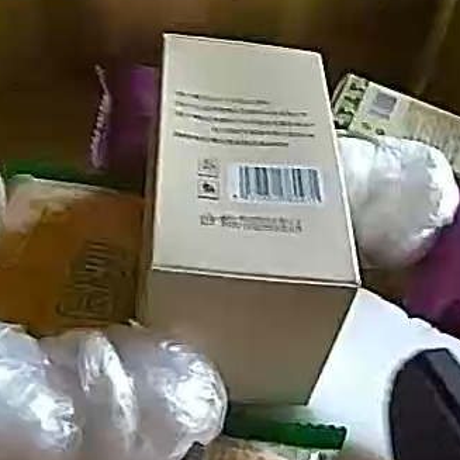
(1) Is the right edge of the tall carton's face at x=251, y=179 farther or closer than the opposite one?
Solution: Farther.
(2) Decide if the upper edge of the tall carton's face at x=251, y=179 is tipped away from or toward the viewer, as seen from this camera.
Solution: Away from the viewer.
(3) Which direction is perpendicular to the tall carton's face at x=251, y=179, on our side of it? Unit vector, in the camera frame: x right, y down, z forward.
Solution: [0.15, -0.68, -0.72]
